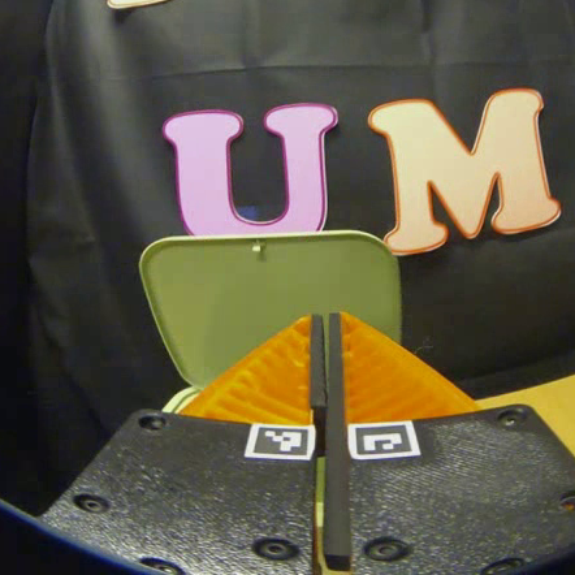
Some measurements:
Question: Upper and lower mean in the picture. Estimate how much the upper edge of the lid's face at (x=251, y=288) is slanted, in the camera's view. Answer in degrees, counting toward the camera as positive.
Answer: 28

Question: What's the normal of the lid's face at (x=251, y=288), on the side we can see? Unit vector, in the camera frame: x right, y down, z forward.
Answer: (-0.06, 0.47, -0.88)

